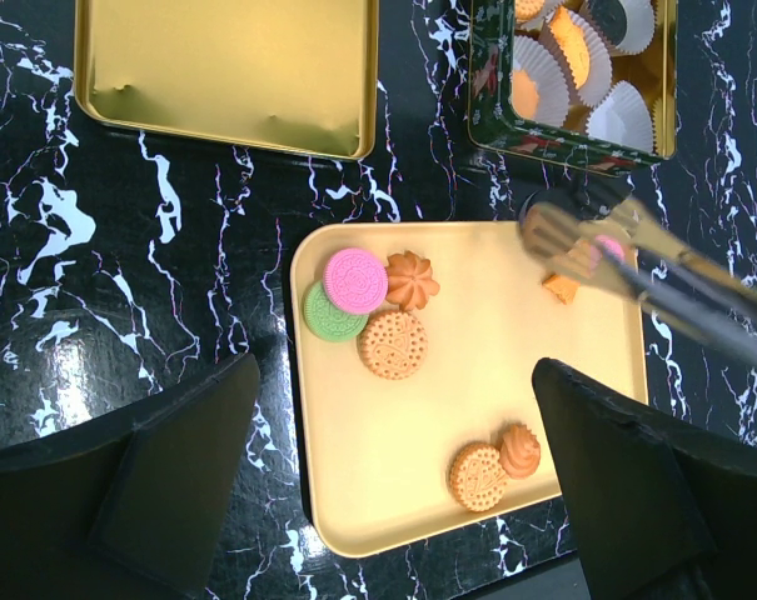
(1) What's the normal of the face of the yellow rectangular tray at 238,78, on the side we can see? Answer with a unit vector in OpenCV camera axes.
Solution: [0.36, -0.04, -0.93]
